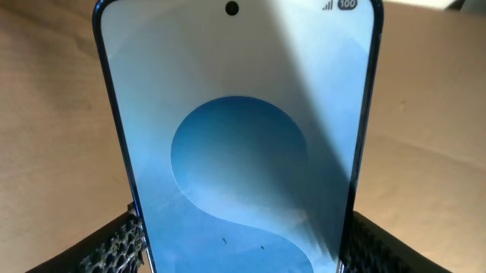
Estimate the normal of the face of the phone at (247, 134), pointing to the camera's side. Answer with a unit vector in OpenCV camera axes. (-0.05, 0.35, -0.93)
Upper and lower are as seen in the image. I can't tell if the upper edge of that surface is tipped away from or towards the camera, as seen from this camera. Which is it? towards
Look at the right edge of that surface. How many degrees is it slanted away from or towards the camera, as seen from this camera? towards by 2°
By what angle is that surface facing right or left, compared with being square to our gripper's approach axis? left by 3°
